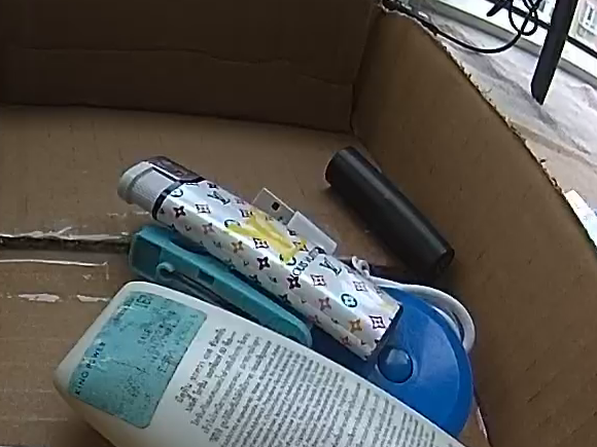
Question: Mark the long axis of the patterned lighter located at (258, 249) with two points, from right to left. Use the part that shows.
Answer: (385, 336) and (123, 172)

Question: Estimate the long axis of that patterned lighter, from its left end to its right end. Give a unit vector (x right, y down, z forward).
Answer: (0.87, 0.48, -0.13)

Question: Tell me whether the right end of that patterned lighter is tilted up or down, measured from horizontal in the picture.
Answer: Down.

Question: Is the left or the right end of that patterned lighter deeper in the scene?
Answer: Left.

